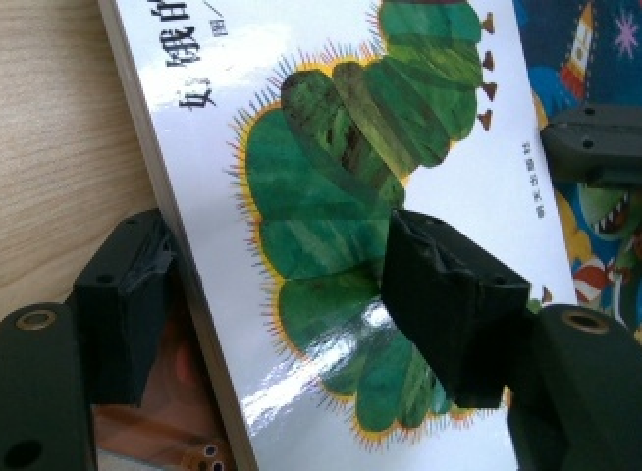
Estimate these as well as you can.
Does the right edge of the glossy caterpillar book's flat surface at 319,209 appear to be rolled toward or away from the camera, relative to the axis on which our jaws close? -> Away from the camera
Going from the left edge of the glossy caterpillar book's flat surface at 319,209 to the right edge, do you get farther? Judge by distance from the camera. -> Yes
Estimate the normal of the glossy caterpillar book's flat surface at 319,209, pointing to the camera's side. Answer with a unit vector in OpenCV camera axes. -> [0.58, -0.06, -0.81]
